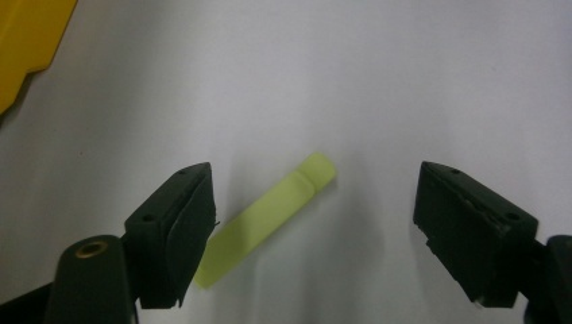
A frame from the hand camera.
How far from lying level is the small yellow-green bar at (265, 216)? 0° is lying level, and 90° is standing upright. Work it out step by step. Ends: left (193, 278); right (330, 160)
Axis, right to left (right, down, forward): x=-0.76, y=0.63, z=-0.16
Up: x=0.02, y=-0.29, z=-0.96
Result: 3°.
